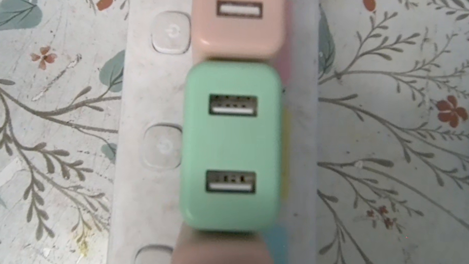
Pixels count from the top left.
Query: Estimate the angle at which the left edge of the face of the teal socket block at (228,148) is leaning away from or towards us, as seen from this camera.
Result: 3 deg towards
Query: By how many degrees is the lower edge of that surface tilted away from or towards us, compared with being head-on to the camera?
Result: 1 deg towards
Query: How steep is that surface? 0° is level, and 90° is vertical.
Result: 1 deg
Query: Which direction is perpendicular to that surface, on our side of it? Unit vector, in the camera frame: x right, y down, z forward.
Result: [0.07, -0.07, -1.00]
